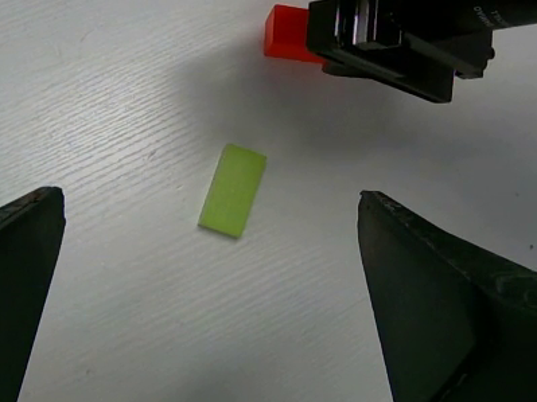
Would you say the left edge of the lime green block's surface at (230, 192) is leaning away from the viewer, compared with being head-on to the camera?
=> no
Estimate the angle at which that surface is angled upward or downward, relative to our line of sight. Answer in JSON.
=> {"direction": "up", "degrees": 5}
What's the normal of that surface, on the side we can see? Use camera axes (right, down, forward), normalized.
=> (0.23, -0.08, -0.97)
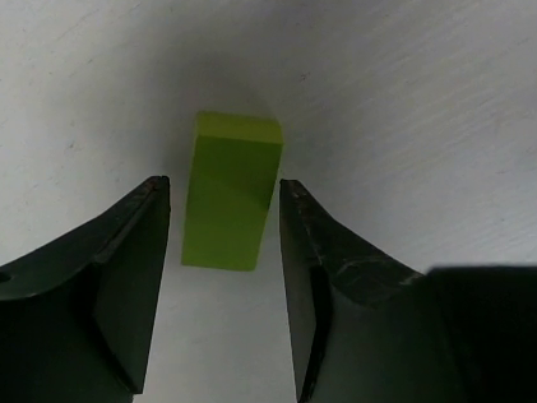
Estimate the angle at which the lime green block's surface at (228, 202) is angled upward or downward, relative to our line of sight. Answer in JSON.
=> {"direction": "down", "degrees": 38}
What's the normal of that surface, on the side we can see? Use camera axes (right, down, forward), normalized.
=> (0.06, 0.62, -0.78)
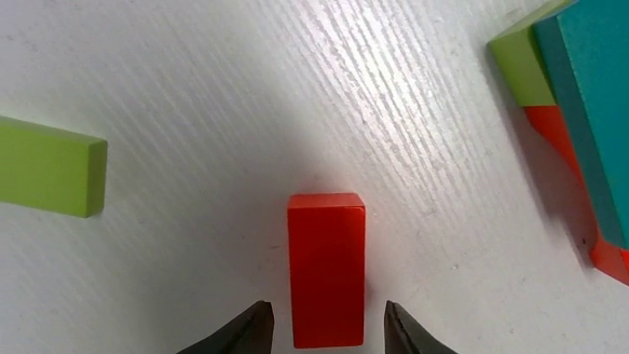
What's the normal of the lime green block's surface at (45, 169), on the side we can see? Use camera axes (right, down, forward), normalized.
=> (0.01, 0.14, -0.99)
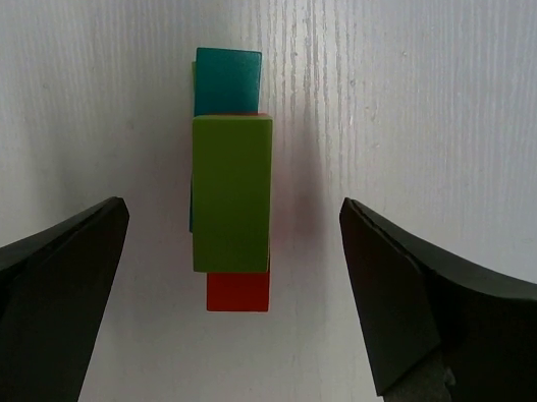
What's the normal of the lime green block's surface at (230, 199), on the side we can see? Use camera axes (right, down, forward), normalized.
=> (0.02, 0.29, -0.96)
